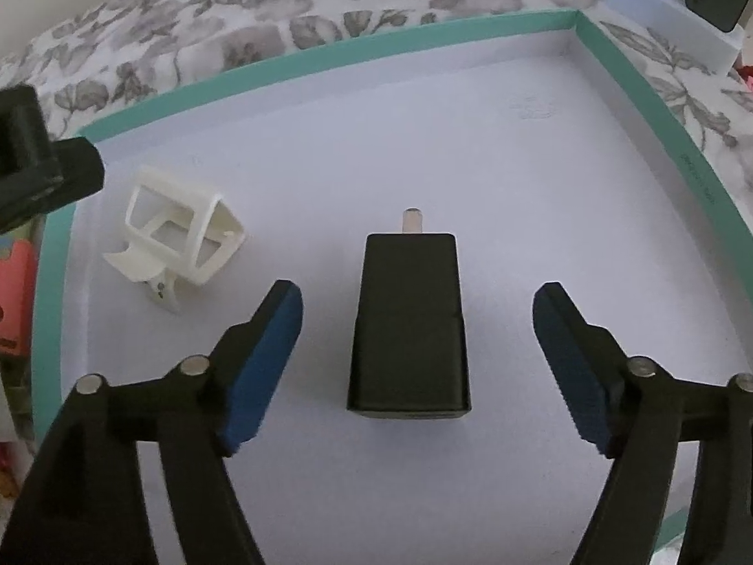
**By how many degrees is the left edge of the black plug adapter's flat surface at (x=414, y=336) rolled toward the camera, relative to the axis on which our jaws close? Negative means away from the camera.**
-2

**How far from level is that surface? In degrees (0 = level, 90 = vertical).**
3°

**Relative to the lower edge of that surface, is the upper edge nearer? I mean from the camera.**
no

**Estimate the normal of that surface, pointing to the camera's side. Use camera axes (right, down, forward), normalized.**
(-0.11, -0.39, -0.92)

